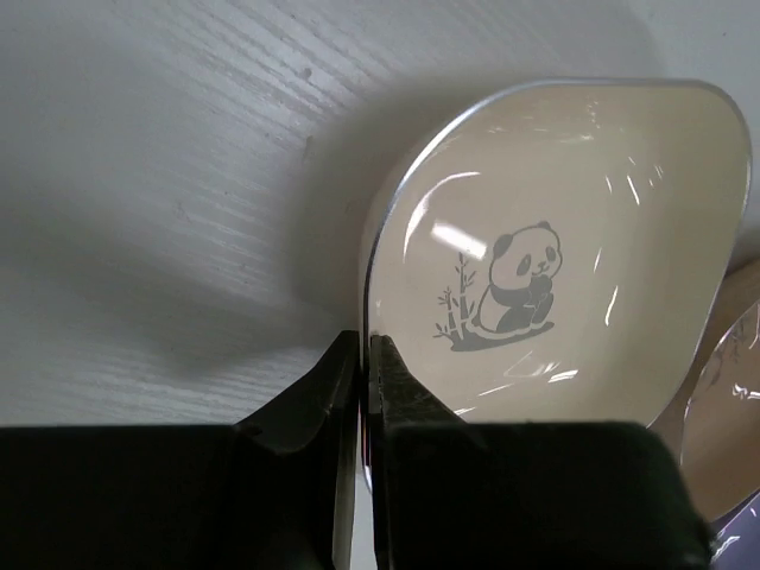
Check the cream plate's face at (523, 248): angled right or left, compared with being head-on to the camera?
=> right
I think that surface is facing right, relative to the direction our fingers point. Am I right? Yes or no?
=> yes
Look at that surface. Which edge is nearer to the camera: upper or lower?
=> the upper edge
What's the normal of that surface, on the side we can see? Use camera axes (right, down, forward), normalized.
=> x=0.36, y=0.37, z=-0.86
